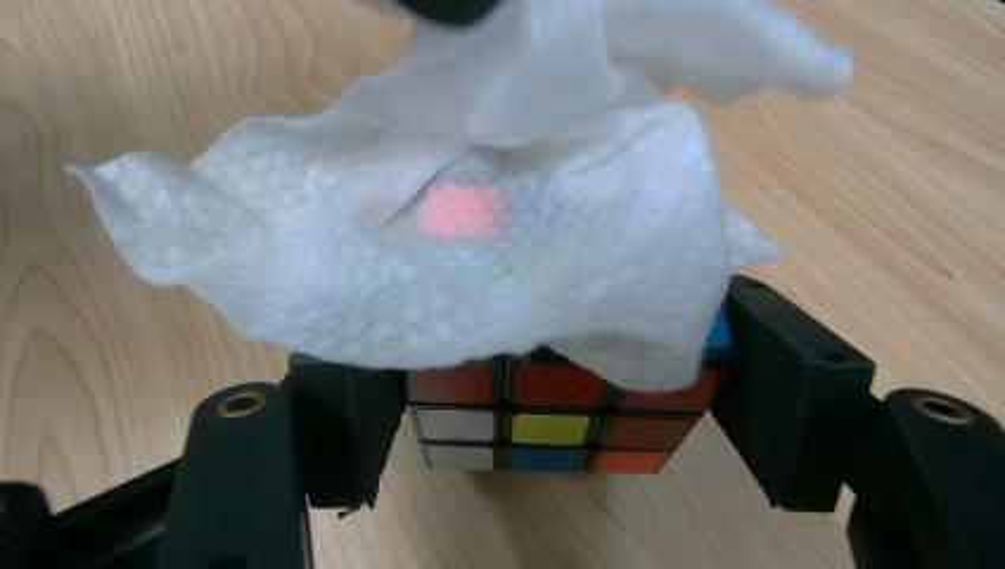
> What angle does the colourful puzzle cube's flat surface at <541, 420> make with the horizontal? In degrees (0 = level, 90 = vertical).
78 degrees
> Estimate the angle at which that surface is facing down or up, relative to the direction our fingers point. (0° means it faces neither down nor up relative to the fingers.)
28 degrees down
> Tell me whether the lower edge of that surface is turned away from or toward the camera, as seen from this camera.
away
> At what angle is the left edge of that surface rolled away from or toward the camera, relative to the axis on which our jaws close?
0 degrees
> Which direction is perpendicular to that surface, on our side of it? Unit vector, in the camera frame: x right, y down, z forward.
x=0.00, y=0.72, z=-0.69
